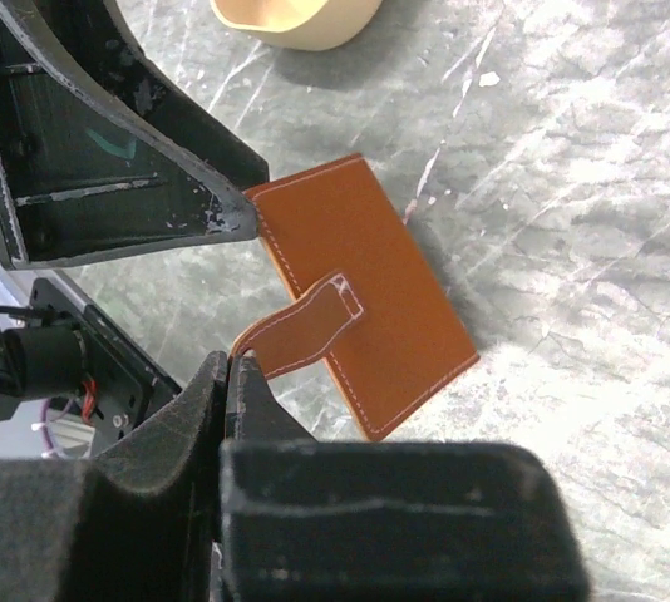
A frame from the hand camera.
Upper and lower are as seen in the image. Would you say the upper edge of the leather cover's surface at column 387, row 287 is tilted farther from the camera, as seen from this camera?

Yes.

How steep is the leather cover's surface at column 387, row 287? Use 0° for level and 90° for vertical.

74 degrees.

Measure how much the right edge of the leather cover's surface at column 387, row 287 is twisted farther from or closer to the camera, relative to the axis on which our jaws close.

Farther from the camera by 30 degrees.

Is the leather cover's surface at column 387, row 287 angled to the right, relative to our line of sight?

Yes.

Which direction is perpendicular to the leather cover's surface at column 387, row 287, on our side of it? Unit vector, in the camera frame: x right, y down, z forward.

x=0.61, y=-0.27, z=-0.75

